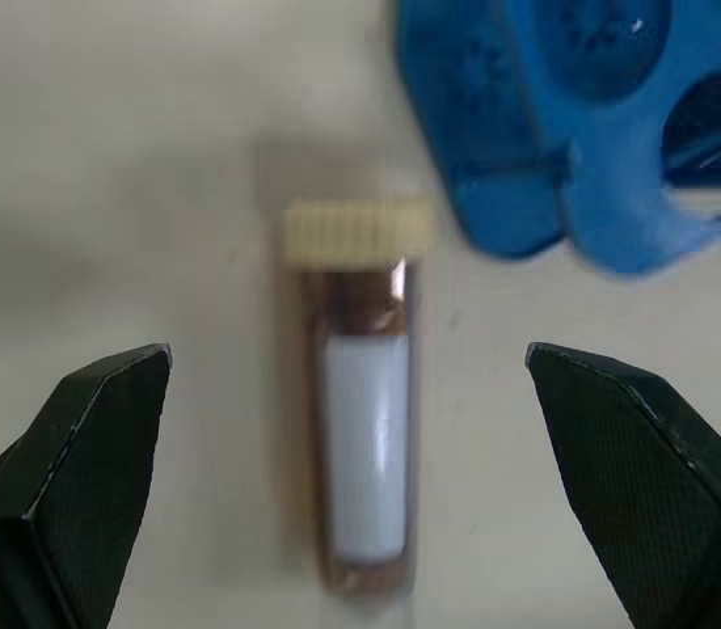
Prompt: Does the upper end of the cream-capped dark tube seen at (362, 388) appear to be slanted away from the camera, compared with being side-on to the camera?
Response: no

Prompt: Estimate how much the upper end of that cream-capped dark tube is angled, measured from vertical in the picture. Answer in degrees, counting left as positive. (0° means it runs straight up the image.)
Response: 2

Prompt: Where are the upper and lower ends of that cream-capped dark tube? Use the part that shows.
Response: (355, 201) and (368, 594)

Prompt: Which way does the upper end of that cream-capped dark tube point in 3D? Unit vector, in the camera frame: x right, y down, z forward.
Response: [-0.03, -0.95, -0.31]

